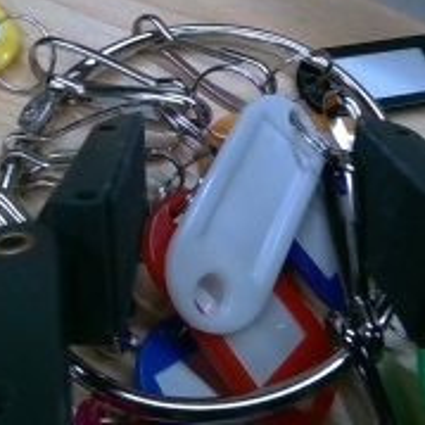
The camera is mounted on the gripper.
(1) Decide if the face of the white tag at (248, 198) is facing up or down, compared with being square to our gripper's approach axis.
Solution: Up
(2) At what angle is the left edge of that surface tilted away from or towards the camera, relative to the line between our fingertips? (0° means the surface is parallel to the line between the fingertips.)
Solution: 6 degrees towards the camera
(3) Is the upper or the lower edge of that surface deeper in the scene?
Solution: The upper edge
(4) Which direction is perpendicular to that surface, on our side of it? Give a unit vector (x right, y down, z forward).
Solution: (0.12, -0.29, -0.95)
